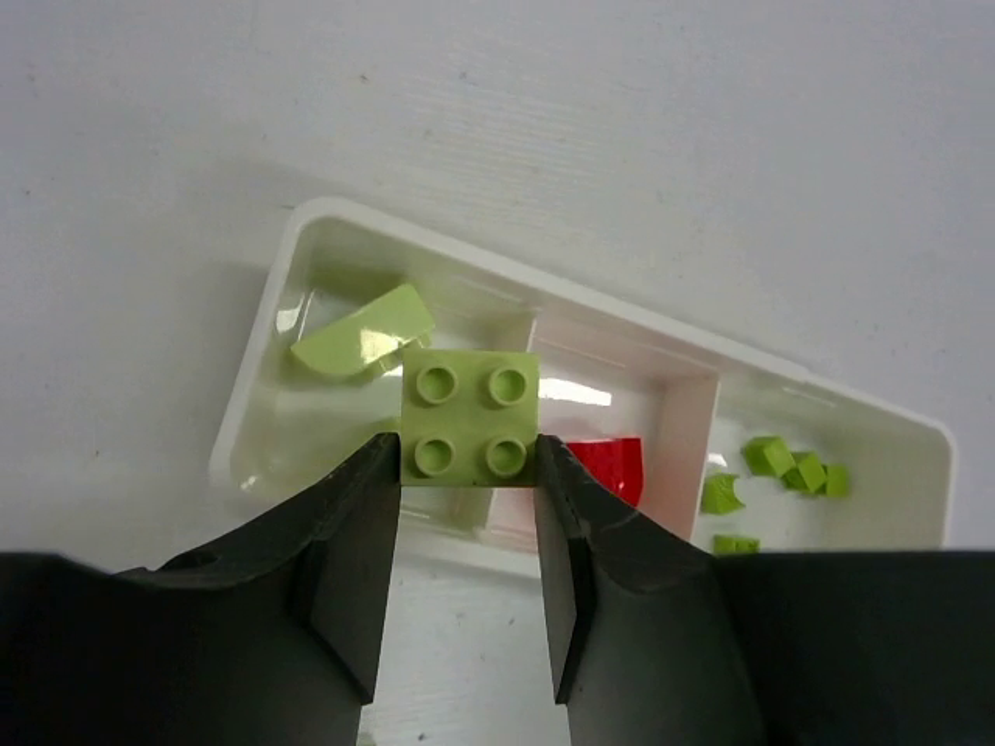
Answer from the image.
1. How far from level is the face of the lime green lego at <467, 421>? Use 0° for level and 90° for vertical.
16°
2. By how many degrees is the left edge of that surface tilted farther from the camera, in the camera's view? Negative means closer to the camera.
0
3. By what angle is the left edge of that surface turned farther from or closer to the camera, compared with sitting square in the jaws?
Closer by 4°
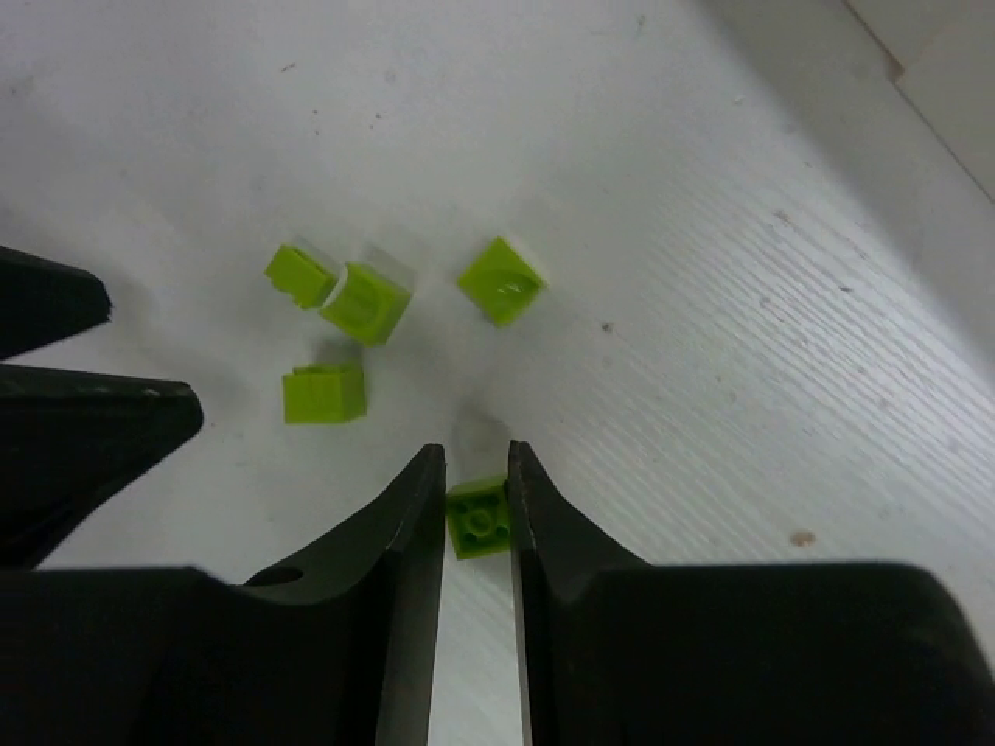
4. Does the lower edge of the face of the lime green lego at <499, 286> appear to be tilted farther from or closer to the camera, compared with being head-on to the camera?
Farther
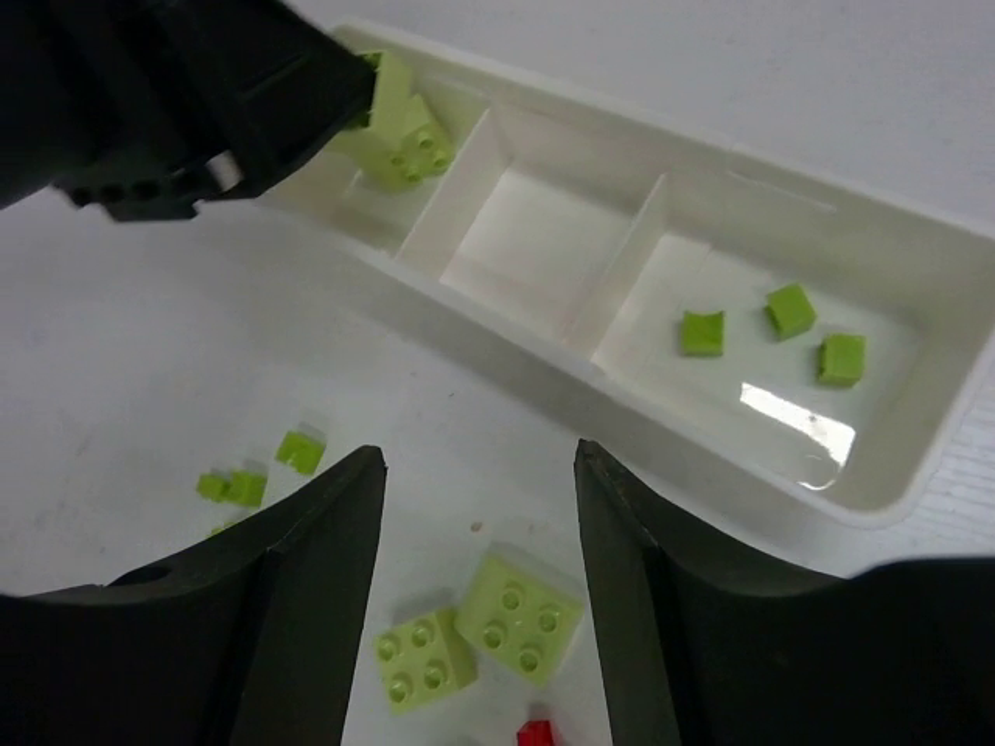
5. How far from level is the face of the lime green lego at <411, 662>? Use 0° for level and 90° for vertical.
2°
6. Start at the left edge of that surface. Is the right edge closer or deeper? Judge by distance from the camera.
Closer
